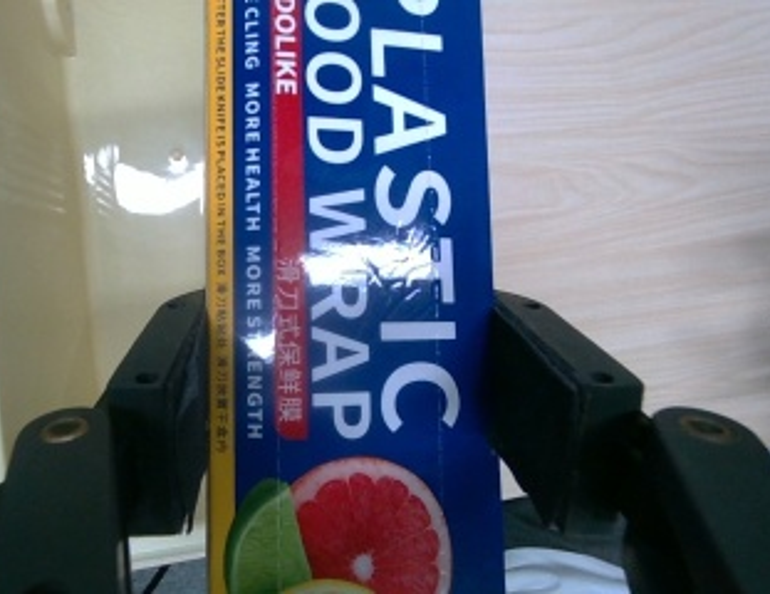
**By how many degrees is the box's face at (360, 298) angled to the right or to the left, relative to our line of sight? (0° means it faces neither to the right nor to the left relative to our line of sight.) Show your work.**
Normal (right, down, forward): x=0.30, y=-0.14, z=-0.95
Result: To the right by 15°.

